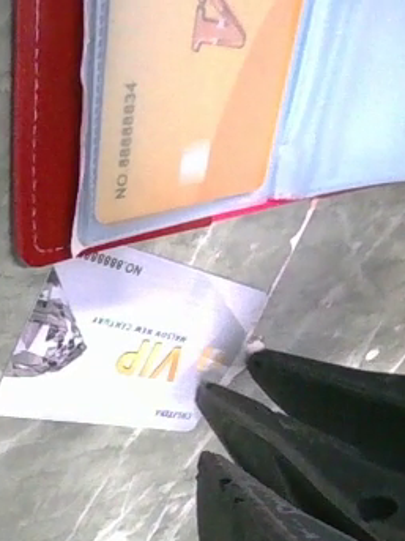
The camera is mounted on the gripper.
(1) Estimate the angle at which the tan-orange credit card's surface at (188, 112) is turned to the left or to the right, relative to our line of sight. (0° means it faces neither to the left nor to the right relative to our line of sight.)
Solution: right by 43°
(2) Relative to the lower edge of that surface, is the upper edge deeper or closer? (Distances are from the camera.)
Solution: closer
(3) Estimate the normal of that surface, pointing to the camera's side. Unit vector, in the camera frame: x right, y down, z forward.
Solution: [0.67, 0.40, -0.62]
